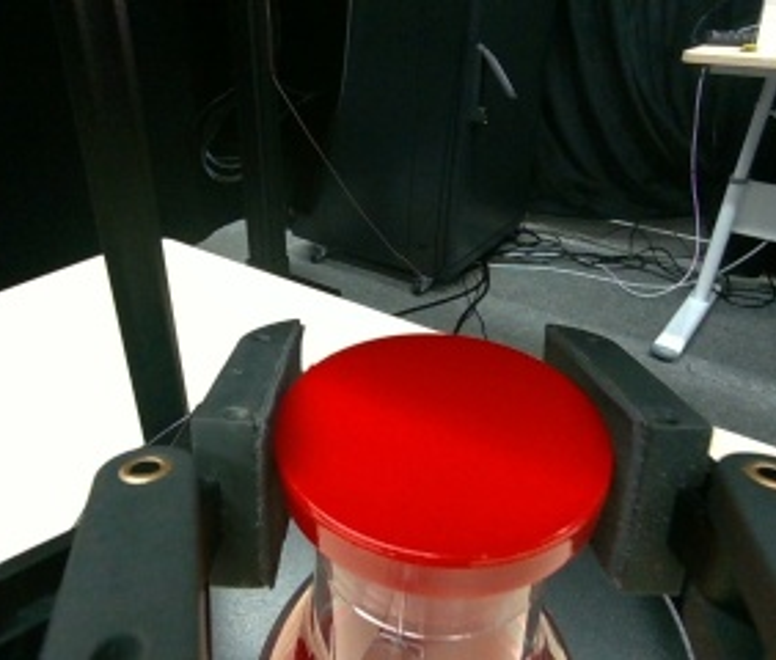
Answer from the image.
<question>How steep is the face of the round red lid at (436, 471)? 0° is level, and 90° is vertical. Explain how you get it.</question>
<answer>Normal (right, down, forward): (0.03, -0.85, -0.52)
Up: (0.03, -0.86, -0.51)
Result: 1°</answer>
